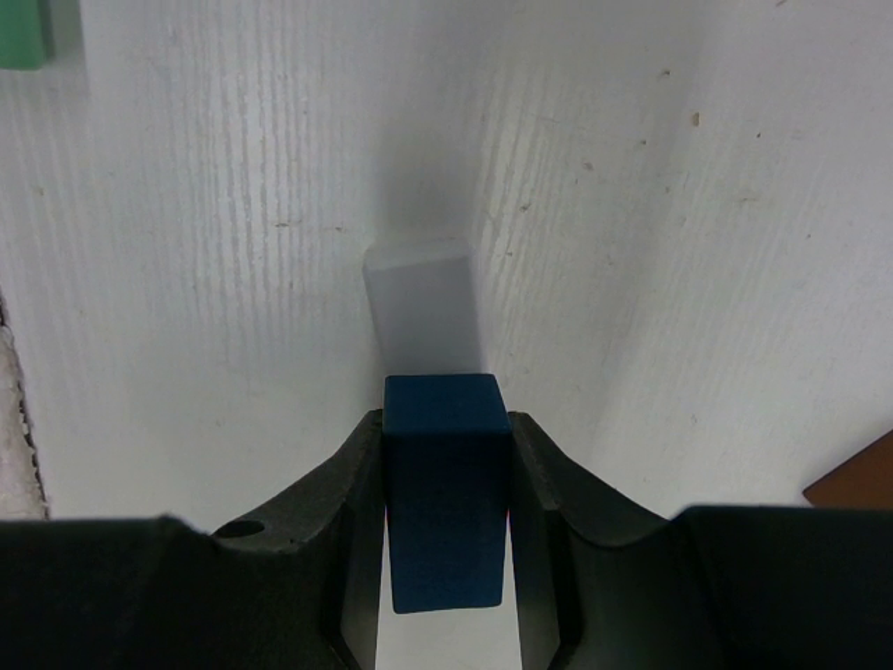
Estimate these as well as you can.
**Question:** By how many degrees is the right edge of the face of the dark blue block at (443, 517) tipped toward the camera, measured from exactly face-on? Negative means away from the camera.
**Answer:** -5

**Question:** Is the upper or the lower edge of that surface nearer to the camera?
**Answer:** upper

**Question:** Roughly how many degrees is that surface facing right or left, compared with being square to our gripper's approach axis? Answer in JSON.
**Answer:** {"direction": "right", "degrees": 6}

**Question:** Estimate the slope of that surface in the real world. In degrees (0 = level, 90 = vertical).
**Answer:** 5°

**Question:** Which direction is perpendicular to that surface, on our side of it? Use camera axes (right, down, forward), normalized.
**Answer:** (0.07, 0.34, -0.94)

